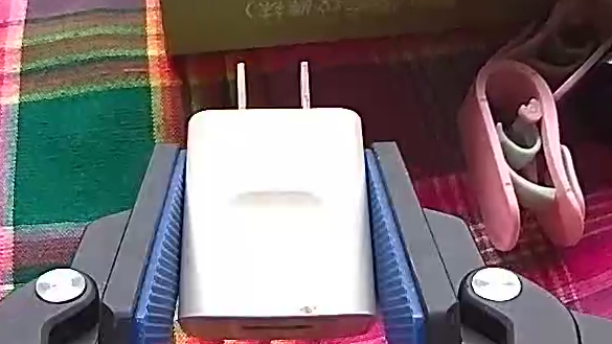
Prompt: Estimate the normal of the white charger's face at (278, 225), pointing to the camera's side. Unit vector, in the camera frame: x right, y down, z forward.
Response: [0.03, -0.35, -0.94]

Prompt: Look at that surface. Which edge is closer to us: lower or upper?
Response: the lower edge

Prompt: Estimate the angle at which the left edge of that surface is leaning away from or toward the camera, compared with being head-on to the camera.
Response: 0°

